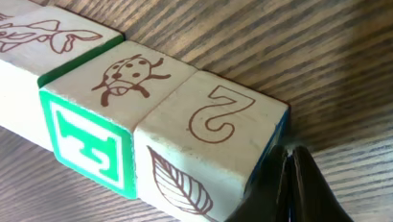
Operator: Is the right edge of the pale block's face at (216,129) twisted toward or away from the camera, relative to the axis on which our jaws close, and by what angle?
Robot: Away by 9°.
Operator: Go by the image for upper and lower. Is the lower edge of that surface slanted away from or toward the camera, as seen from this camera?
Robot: Toward.
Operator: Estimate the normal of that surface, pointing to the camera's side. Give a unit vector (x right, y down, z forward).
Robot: (-0.02, -0.70, -0.71)
